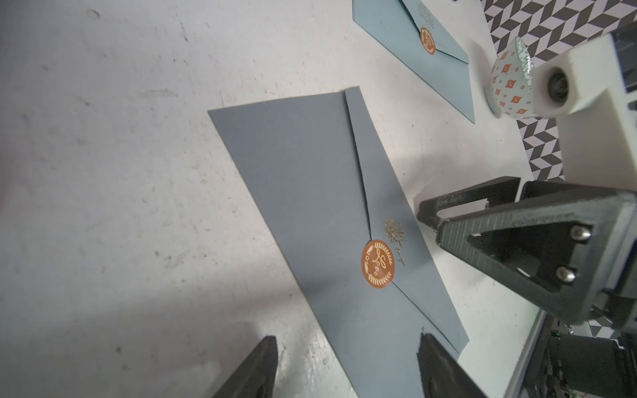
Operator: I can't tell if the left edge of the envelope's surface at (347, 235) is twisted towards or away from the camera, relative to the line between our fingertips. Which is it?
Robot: towards
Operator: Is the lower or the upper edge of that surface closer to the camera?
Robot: the lower edge
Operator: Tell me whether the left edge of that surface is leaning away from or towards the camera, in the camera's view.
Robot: towards
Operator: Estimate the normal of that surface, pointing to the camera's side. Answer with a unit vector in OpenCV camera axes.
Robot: (0.51, -0.25, -0.82)
